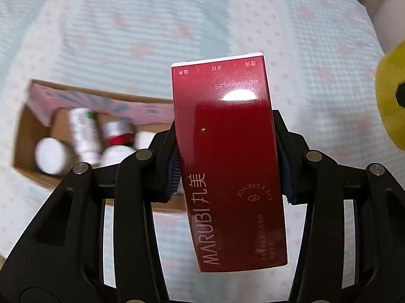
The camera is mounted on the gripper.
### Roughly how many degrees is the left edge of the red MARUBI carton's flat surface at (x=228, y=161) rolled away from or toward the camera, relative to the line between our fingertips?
Away by 2°

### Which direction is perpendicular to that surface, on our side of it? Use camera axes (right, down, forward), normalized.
[-0.14, 0.04, -0.99]

